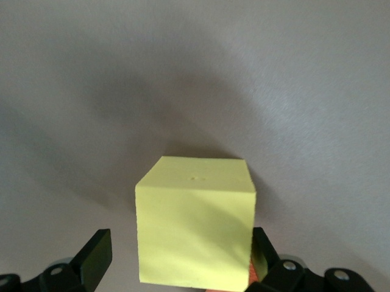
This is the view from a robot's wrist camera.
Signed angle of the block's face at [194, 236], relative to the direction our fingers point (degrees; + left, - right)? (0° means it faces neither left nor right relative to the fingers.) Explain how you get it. Normal (right, down, forward): x=-0.12, y=0.21, z=-0.97
Fingers: x=0.00, y=-0.11, z=0.99
Result: 7
